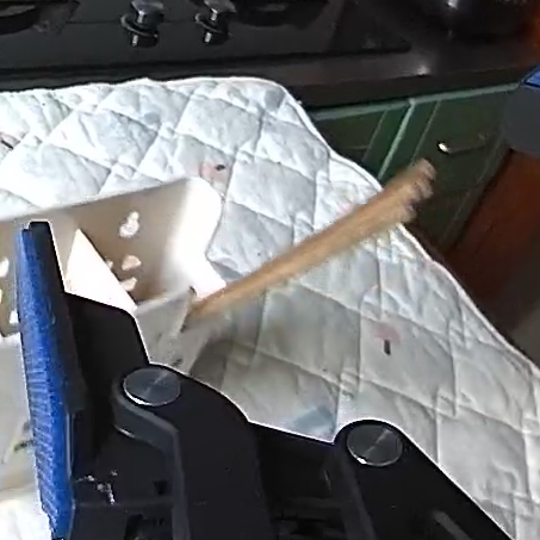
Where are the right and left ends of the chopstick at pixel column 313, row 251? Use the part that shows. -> column 437, row 177 and column 183, row 317
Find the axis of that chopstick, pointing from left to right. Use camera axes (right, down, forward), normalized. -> x=0.72, y=-0.36, z=-0.59
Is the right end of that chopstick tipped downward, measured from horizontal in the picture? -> no
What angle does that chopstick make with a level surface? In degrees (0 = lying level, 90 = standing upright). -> 61 deg
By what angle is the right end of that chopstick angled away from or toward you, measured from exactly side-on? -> 34 deg toward
